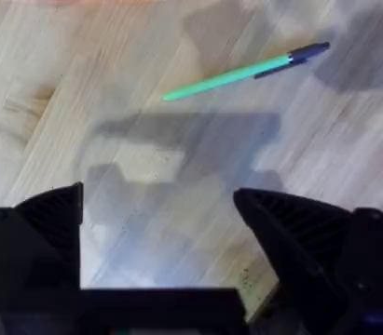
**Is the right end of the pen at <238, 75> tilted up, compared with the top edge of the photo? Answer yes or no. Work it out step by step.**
Ends: right <330, 47>; left <163, 98>
Result: yes

